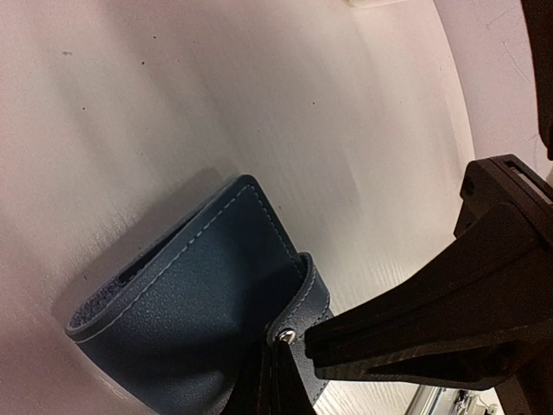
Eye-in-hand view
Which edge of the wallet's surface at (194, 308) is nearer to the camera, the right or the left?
The left edge
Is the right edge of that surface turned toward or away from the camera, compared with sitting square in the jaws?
Away from the camera
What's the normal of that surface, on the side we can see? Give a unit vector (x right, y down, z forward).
(0.66, 0.00, -0.75)
